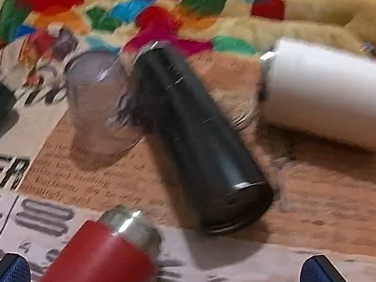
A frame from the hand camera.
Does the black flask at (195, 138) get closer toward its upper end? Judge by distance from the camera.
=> no
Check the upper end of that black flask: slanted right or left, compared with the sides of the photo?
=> left
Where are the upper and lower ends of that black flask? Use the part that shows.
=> (140, 51) and (247, 226)
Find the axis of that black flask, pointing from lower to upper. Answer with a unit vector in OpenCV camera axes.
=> [-0.38, -0.65, 0.66]
